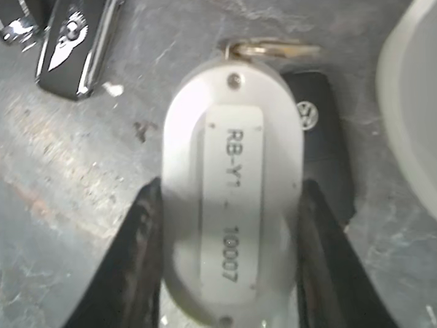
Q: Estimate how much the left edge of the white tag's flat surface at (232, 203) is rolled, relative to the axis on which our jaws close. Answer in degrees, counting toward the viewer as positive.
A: -3
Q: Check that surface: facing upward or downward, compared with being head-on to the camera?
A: down
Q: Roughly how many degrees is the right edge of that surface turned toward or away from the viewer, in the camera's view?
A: toward by 3 degrees
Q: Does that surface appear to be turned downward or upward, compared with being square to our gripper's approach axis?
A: up
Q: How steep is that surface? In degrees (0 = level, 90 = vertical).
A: 14 degrees
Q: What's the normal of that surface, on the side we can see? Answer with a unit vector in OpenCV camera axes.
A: [-0.08, 0.43, -0.90]
